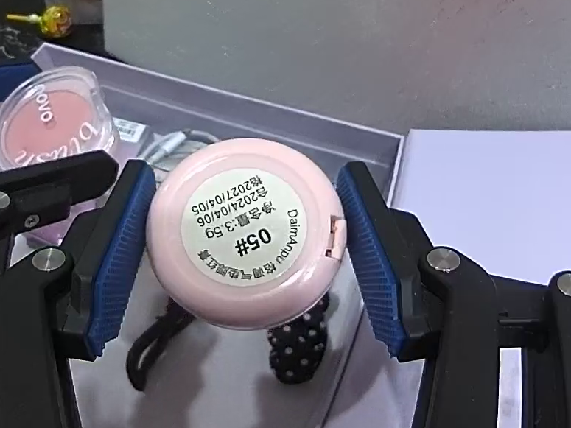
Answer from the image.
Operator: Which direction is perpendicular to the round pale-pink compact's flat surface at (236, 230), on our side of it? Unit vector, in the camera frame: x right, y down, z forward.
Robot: [-0.03, -0.29, -0.96]
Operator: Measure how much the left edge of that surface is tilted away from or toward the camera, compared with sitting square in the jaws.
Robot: 6° away.
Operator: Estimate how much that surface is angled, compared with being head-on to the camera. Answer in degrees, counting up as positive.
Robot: 15
